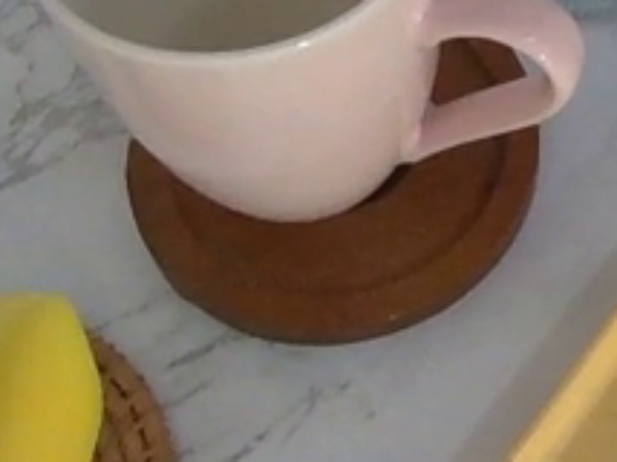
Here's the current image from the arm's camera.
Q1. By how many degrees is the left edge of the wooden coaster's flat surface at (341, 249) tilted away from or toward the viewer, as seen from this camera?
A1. 7 degrees away from the viewer.

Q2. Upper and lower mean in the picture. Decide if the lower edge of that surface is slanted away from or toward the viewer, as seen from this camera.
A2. Toward the viewer.

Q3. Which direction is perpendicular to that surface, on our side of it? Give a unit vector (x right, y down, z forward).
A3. (-0.14, -0.39, -0.91)

